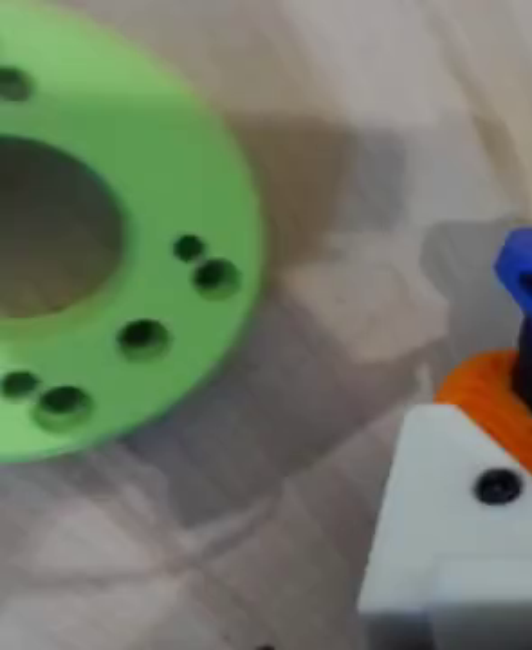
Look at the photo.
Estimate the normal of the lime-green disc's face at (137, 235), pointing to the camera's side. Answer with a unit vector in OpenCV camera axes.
(0.28, 0.20, -0.94)
